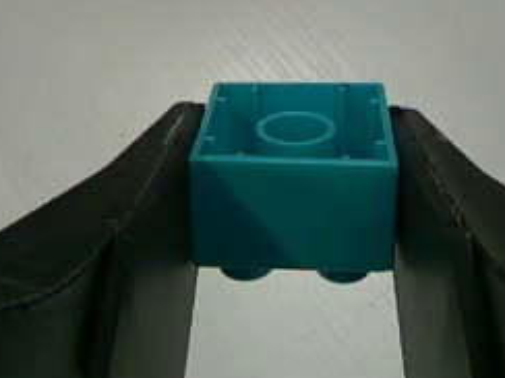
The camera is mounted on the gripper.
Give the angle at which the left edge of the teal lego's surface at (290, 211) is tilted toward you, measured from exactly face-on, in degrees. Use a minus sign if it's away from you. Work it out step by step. Normal (right, down, forward): [-0.12, 0.49, -0.86]
Result: -5
